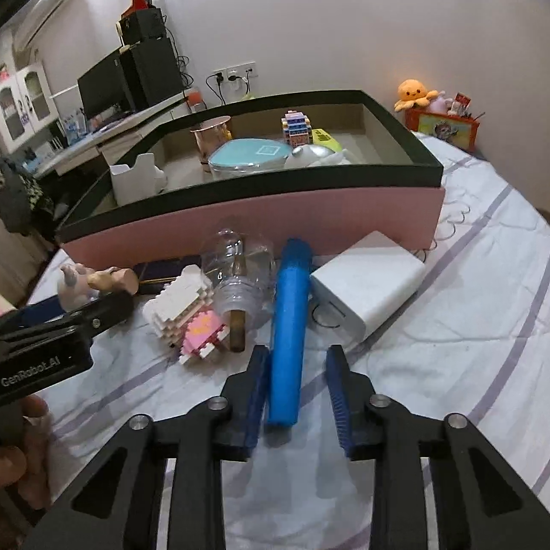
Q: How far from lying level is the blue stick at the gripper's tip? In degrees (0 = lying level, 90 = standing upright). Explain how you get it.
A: Ends: upper (x=298, y=239); lower (x=281, y=425)
Axis, lower to upper (right, down, forward): x=0.11, y=-0.82, z=0.56
Up: x=-0.19, y=-0.64, z=-0.75
Result: 5°
